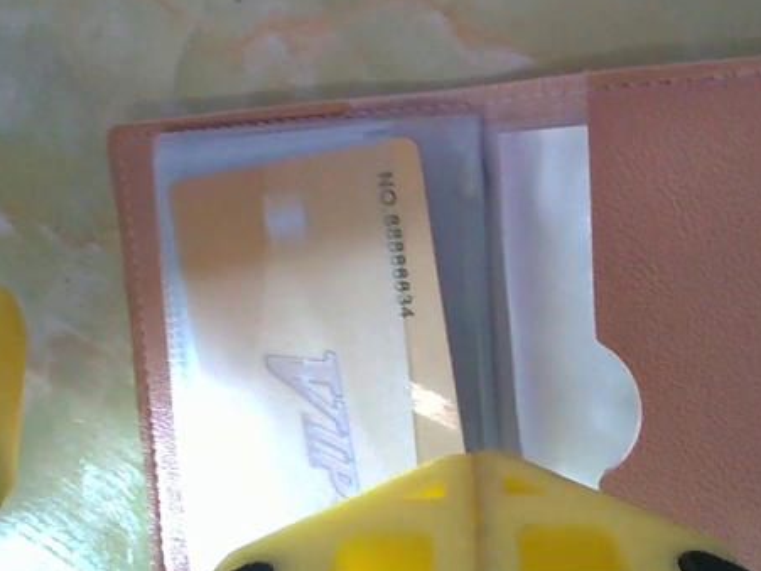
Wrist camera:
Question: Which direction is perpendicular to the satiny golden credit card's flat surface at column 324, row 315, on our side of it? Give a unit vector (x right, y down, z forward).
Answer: (-0.51, 0.22, -0.83)

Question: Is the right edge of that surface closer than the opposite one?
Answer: yes

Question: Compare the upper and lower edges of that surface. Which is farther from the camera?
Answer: lower

